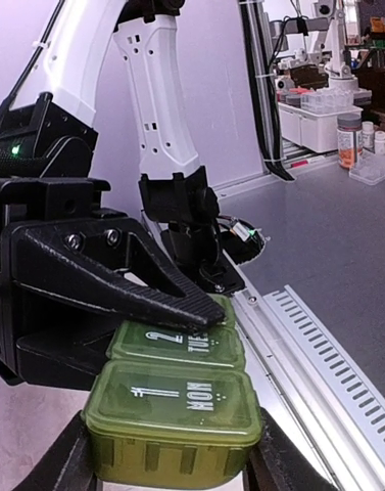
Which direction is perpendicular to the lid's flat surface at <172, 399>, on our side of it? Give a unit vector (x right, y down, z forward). (0.11, -0.95, -0.28)
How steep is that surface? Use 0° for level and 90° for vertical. 24 degrees.
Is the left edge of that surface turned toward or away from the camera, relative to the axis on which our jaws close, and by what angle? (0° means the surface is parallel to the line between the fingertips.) 6 degrees toward the camera.
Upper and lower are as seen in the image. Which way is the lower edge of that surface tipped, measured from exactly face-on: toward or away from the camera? Toward the camera.
